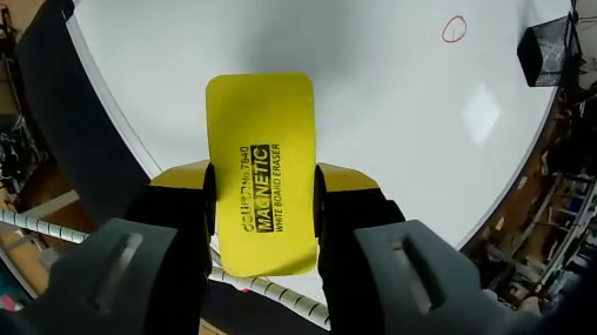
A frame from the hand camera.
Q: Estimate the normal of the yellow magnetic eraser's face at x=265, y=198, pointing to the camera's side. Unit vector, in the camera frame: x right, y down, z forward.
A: (0.19, 0.25, -0.95)
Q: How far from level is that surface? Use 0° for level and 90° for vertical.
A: 6 degrees.
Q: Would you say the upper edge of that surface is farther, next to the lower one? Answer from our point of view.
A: No.
